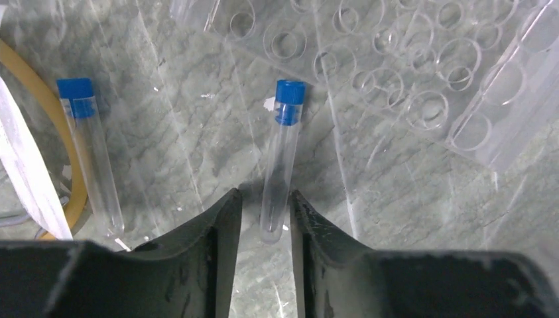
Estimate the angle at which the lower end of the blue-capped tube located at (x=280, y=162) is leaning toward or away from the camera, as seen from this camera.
Away by 25°.
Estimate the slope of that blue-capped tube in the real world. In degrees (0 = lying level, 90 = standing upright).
3°.
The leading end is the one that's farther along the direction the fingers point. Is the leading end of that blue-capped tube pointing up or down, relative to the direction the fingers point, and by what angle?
Up by 62°.
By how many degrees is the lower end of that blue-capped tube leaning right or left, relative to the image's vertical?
Left by 8°.
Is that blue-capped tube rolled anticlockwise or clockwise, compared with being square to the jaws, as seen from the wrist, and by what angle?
Clockwise by 7°.
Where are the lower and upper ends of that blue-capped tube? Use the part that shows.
(x=268, y=243) and (x=291, y=80)
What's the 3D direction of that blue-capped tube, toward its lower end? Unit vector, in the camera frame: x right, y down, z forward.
x=-0.13, y=0.91, z=0.39
